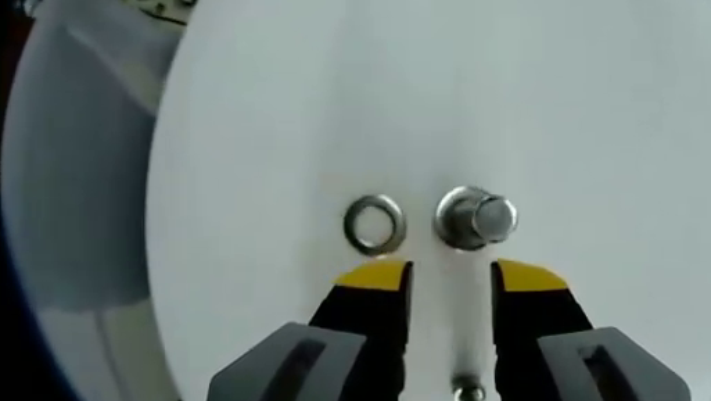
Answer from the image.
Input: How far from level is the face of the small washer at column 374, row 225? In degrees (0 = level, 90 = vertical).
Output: 0 degrees
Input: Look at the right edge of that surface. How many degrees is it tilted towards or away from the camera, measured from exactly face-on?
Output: towards the camera by 7 degrees
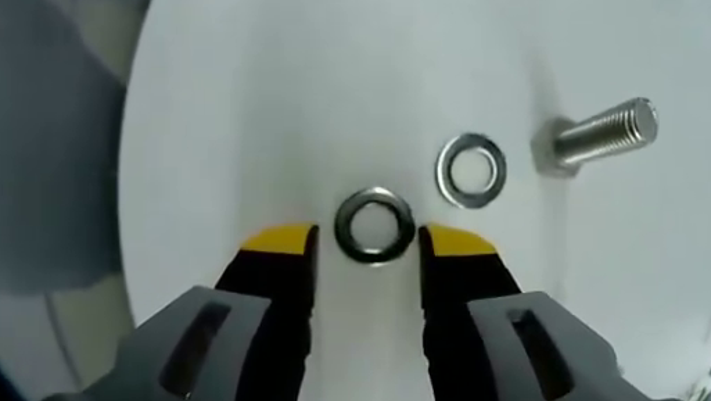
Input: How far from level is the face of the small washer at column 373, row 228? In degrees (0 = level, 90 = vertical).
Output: 1 degree
